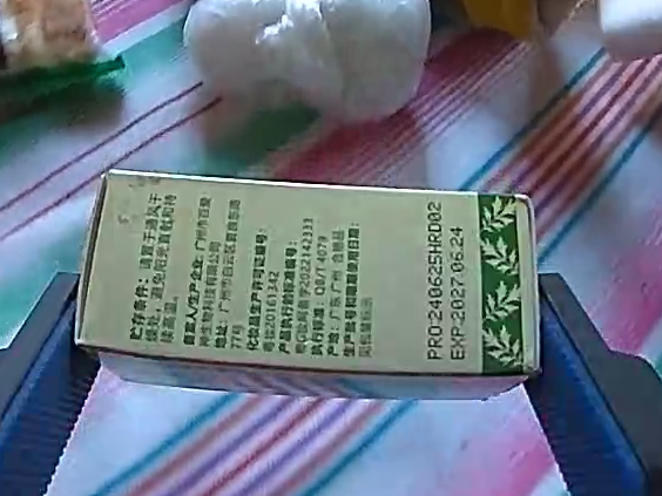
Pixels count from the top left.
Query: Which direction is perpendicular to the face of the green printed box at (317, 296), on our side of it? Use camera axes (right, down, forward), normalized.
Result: [0.04, -0.33, -0.94]
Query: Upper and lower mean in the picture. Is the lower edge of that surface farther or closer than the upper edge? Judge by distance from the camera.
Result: Closer
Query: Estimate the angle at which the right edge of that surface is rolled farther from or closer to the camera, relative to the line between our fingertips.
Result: 0°
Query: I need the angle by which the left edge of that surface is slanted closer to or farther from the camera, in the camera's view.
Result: 2° closer
